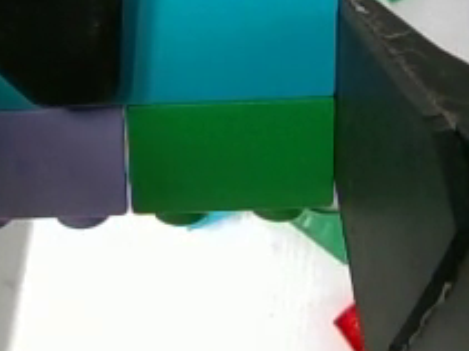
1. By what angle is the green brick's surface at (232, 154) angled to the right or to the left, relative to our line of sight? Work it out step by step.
Normal (right, down, forward): (0.10, 0.59, -0.80)
Result: 7 deg right
